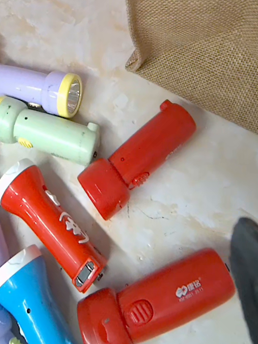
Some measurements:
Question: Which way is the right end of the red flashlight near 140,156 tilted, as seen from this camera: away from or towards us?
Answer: Away from us.

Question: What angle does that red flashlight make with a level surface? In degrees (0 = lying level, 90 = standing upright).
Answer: 6°.

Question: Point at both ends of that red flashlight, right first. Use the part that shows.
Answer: 188,113 and 90,200

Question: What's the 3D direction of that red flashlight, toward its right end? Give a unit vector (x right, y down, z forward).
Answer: x=0.77, y=-0.62, z=0.16

